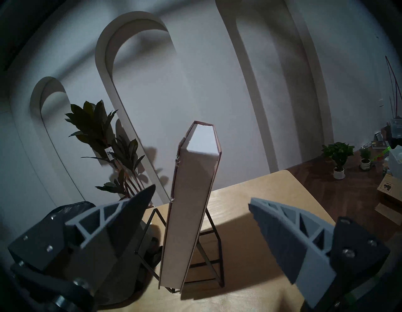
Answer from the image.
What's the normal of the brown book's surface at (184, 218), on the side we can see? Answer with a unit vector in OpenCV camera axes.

x=0.01, y=0.36, z=-0.93

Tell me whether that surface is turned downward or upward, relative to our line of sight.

Downward.

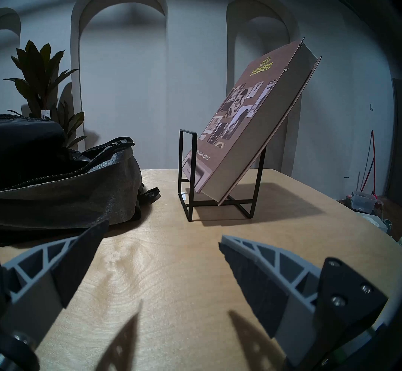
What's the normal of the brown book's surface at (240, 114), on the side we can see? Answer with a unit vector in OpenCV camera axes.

x=-0.77, y=-0.49, z=-0.41

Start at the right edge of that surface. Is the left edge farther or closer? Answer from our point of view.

Farther.

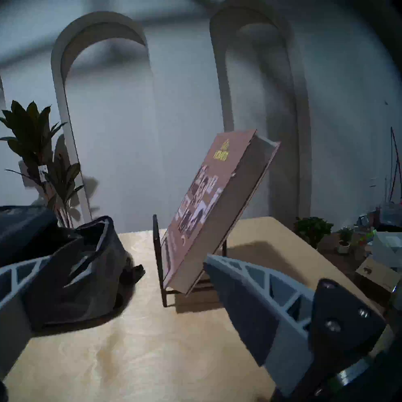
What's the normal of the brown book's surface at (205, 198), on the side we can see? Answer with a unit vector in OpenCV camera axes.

x=-0.86, y=-0.40, z=-0.33

